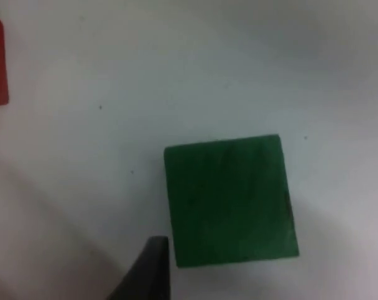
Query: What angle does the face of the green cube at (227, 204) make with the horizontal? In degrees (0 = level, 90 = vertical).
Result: 1 degree.
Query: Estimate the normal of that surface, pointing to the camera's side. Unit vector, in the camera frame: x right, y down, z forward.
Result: [-0.02, -0.16, -0.99]
